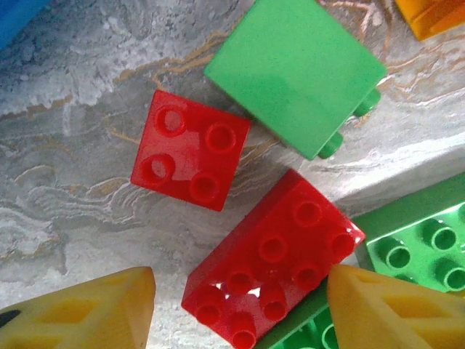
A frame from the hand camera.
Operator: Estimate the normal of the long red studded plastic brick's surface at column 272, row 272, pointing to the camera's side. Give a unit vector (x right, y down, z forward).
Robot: [-0.06, 0.21, -0.98]
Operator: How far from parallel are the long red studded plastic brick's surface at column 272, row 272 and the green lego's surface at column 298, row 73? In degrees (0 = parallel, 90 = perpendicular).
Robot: 3°
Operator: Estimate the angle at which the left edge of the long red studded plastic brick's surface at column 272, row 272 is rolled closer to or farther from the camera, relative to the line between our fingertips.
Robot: Farther by 2°
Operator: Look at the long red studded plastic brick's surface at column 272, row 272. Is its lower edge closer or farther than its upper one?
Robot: Farther
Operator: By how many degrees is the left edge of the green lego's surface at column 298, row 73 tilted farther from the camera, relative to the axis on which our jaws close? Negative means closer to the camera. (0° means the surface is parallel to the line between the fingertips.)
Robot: -1
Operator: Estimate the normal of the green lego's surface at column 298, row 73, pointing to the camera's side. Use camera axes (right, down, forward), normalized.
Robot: [0.00, 0.21, -0.98]
